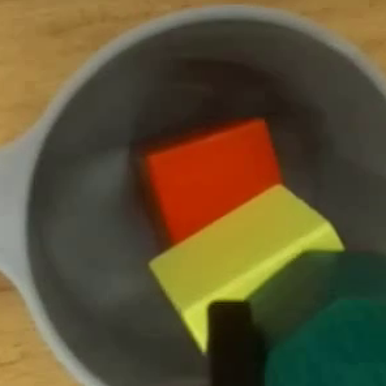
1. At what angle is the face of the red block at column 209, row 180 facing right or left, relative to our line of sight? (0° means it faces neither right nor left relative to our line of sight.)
right by 13 degrees
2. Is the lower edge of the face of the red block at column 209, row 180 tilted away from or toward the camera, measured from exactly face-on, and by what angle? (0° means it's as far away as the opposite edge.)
away from the camera by 5 degrees
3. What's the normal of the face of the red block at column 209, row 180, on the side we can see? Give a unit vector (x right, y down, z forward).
(0.21, 0.10, -0.97)
